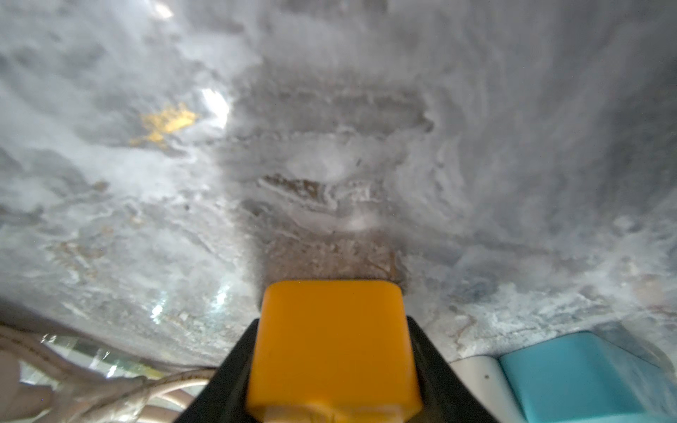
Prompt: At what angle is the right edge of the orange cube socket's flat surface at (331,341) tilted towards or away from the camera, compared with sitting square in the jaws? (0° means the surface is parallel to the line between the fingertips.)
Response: 2° away from the camera

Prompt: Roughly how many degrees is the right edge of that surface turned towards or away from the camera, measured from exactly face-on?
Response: 1° away from the camera

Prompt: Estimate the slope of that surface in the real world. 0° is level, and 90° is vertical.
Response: 78°

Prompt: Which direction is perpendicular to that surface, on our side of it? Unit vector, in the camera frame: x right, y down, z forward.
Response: (0.04, -0.54, -0.84)

